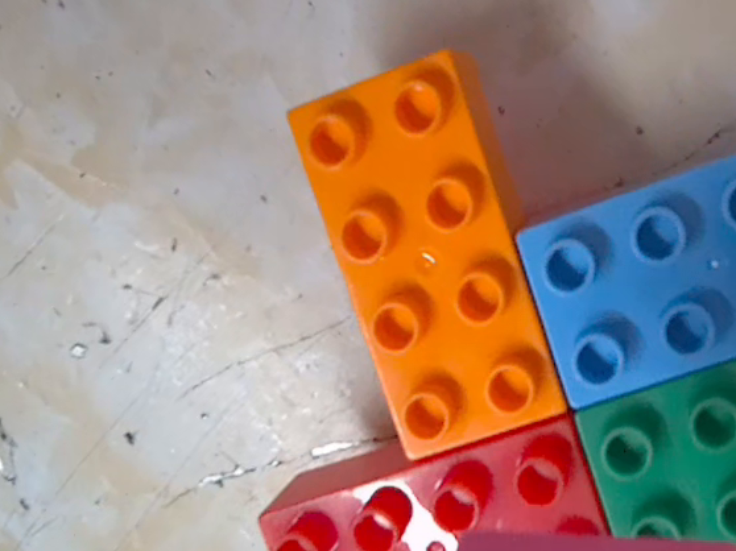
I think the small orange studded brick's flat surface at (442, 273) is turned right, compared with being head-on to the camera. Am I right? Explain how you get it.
Normal (right, down, forward): [-0.32, 0.16, -0.93]
Result: No.
